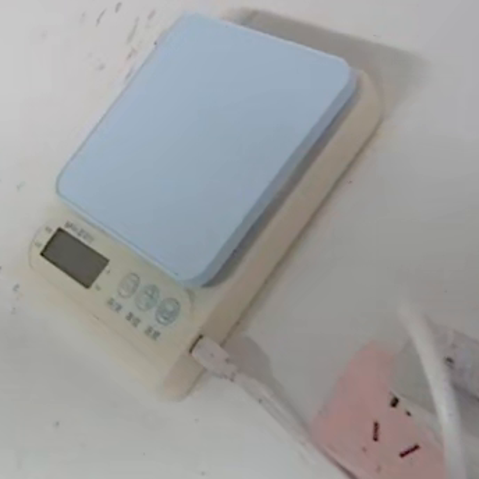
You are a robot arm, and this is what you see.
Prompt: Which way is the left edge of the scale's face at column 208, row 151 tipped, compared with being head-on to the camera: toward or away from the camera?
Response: Away

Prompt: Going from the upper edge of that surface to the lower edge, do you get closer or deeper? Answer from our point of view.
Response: Closer

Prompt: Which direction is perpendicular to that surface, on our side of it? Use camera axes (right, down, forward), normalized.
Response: [-0.44, -0.49, -0.75]

